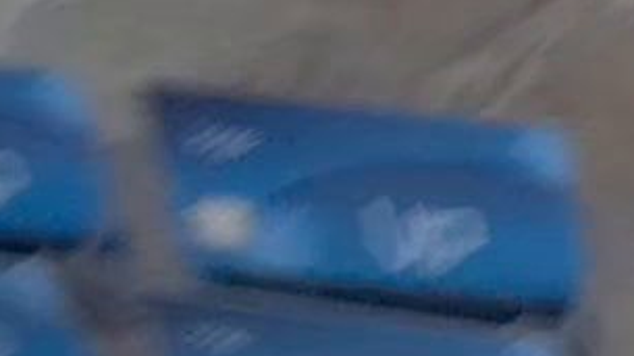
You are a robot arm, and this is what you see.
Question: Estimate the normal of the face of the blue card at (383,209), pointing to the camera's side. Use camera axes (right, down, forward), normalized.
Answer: x=-0.59, y=0.42, z=-0.69

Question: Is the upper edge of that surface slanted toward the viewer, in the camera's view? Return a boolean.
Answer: true

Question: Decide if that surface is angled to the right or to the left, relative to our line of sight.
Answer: left

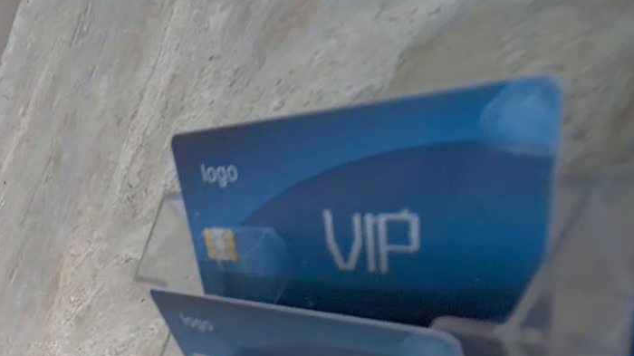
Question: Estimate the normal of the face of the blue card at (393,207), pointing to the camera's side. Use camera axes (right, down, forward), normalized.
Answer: x=-0.64, y=0.37, z=-0.68

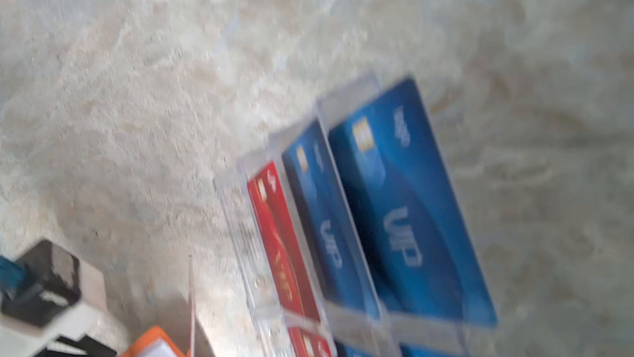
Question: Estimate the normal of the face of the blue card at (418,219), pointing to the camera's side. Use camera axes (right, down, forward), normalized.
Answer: x=-0.75, y=0.11, z=-0.65

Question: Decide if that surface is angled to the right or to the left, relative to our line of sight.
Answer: left

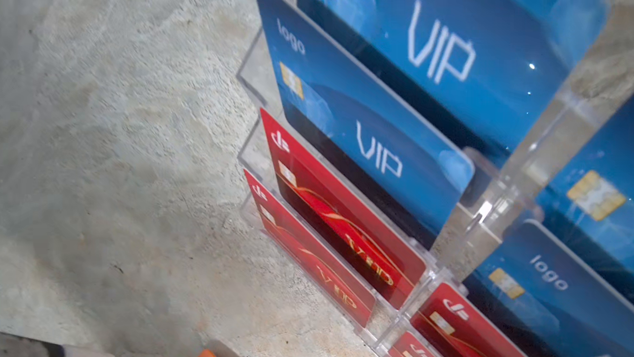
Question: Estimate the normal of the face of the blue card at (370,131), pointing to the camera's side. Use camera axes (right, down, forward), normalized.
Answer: x=-0.73, y=0.59, z=-0.34

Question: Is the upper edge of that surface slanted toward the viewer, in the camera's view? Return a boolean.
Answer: true

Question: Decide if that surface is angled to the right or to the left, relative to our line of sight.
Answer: left

